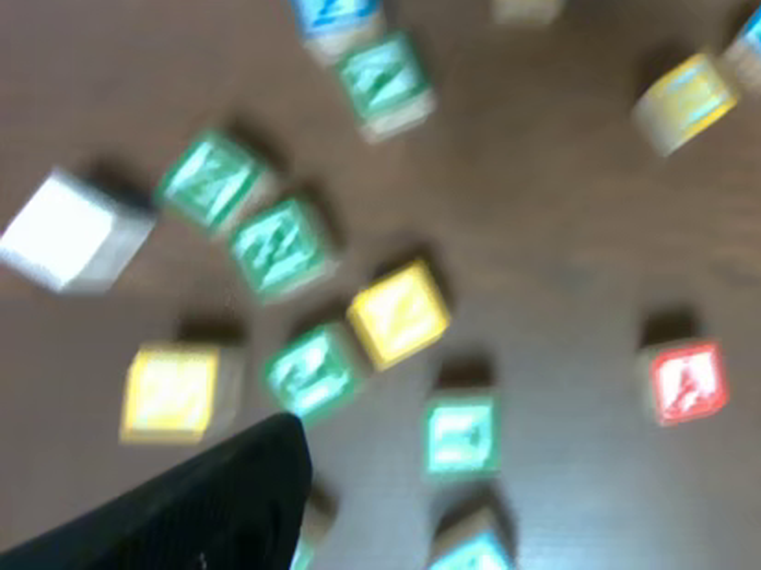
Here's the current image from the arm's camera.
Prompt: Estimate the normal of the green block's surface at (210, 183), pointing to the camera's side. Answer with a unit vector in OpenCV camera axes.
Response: x=-0.16, y=-0.03, z=-0.99

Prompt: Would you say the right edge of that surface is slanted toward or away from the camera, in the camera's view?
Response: toward

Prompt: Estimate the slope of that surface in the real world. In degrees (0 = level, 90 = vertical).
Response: 2 deg

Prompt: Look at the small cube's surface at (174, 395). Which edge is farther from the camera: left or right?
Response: left

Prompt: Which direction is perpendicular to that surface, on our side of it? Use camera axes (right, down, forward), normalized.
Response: x=-0.18, y=-0.03, z=-0.98

